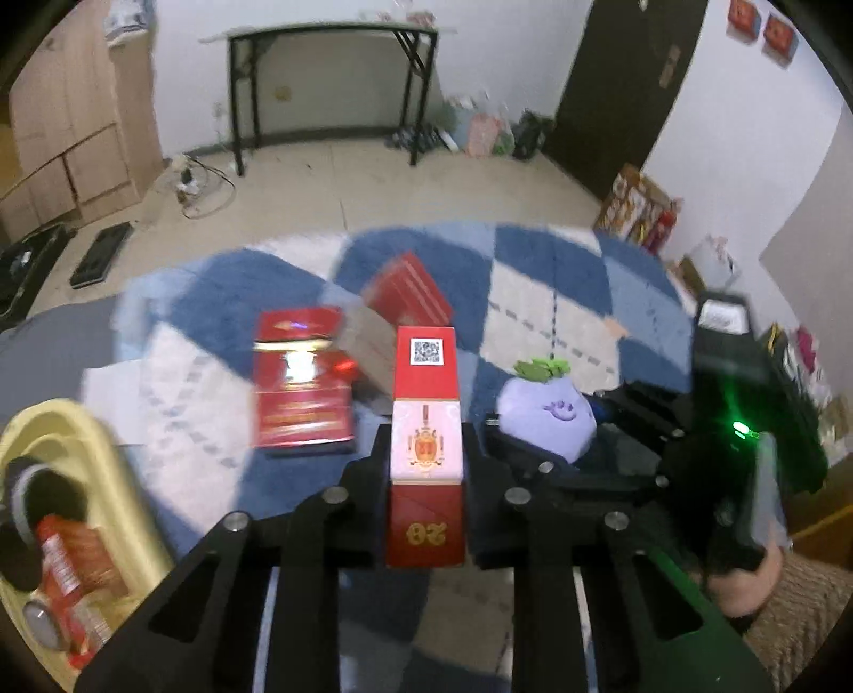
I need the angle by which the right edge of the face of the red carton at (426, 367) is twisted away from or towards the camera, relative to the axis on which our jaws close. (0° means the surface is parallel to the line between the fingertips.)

0°

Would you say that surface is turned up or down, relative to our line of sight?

up

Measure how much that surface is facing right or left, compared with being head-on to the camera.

right by 2°

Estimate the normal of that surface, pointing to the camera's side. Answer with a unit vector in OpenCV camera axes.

[0.03, -0.55, -0.83]

